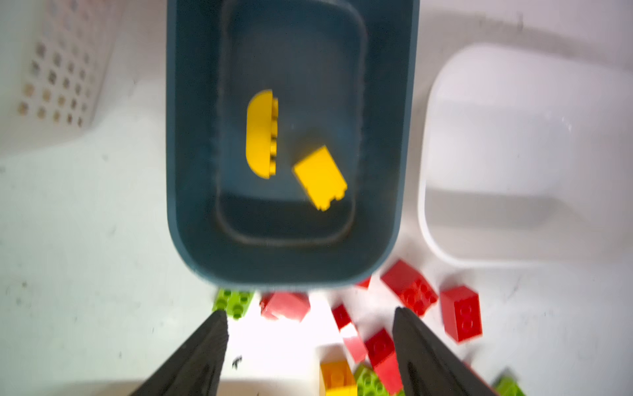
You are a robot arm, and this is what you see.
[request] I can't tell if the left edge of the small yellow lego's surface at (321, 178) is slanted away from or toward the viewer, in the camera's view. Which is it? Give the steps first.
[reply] Normal (right, down, forward): (0.14, 0.10, -0.98)
Result: toward
